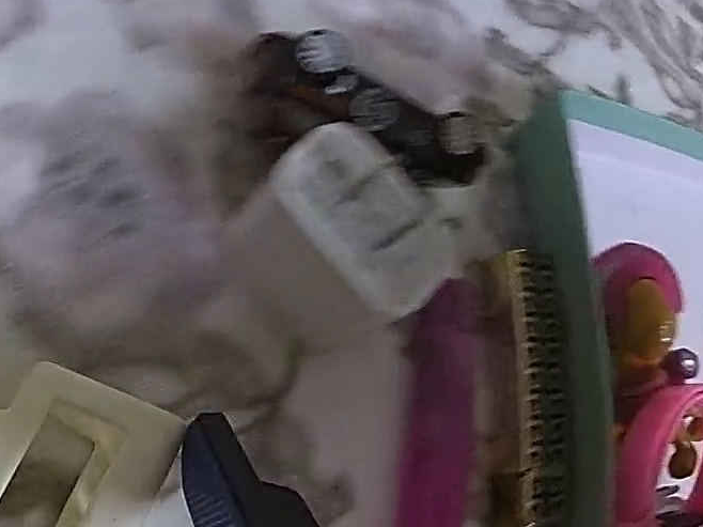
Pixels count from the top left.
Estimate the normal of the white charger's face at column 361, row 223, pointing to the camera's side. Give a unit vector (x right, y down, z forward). [0.45, -0.25, -0.86]
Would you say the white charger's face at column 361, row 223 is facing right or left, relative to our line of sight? Right.
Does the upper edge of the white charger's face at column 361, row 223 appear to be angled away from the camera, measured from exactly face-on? Yes.
